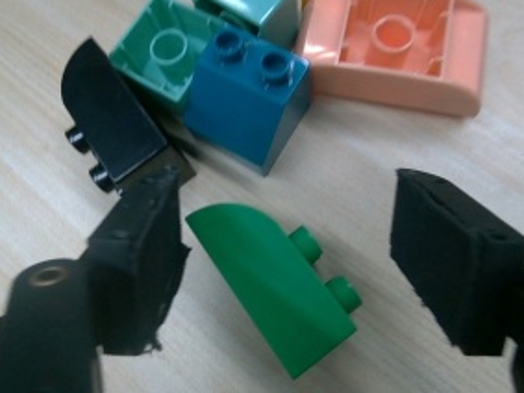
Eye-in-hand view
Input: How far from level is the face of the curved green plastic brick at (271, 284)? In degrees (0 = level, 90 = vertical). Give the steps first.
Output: Normal (right, down, forward): (-0.08, -0.24, -0.97)
Up: (-0.10, -0.22, -0.97)
Result: 2°.
